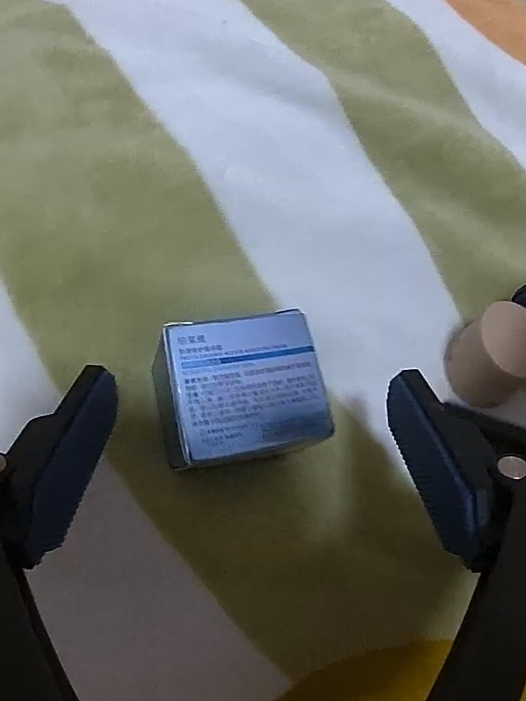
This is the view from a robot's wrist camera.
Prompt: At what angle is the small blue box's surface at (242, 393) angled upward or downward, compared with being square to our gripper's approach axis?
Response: up by 41 degrees

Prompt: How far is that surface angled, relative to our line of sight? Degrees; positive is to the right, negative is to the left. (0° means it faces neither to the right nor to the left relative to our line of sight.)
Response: 13

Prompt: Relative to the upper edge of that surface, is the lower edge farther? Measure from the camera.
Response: no

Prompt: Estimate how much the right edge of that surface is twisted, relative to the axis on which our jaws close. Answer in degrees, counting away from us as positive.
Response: 13

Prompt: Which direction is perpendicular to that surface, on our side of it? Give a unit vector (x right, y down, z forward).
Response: [0.26, -0.23, -0.94]

